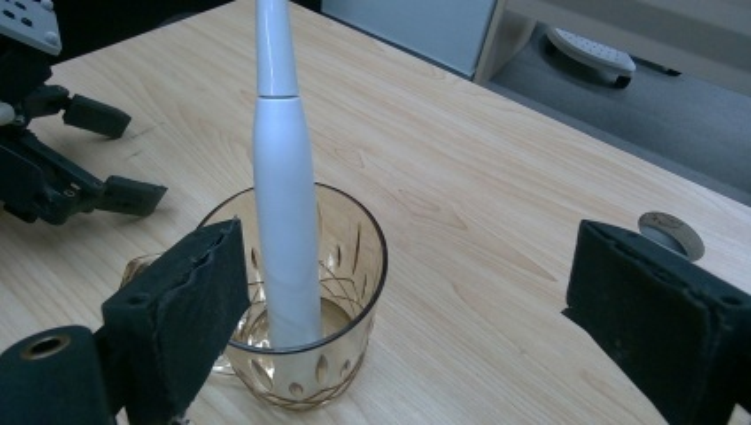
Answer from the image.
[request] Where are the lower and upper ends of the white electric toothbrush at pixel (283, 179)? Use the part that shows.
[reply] (295, 346) and (272, 0)
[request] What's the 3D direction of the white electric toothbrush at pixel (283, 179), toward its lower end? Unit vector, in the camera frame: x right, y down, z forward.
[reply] x=-0.01, y=0.94, z=0.34
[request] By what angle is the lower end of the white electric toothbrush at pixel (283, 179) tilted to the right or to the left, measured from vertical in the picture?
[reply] 4 deg right
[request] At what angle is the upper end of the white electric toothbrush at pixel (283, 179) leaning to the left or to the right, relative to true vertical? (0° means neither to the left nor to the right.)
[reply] 4 deg right
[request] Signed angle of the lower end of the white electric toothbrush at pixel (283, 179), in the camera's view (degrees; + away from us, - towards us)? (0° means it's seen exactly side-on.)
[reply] 17
